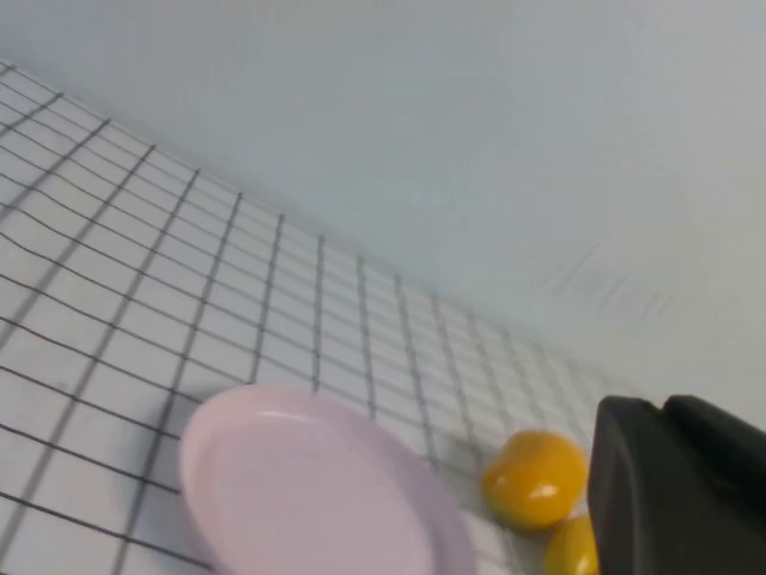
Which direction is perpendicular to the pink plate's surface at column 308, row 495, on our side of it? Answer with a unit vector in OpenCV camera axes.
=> [0.52, -0.77, -0.38]
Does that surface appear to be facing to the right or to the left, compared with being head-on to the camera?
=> Right.
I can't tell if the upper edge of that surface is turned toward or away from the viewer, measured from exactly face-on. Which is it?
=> Away.
